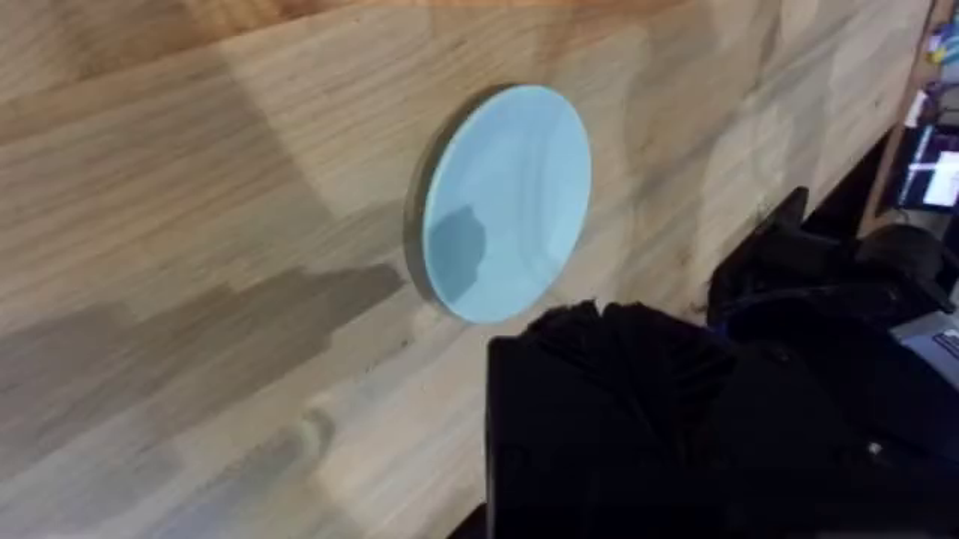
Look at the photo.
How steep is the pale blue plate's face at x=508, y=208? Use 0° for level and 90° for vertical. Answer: 1 degree
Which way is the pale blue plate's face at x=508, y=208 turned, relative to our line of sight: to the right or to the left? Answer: To the right
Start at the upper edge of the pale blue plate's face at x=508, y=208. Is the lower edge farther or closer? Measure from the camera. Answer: Farther
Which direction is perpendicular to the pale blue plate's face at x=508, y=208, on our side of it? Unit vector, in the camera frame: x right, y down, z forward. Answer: [0.69, 0.33, -0.65]
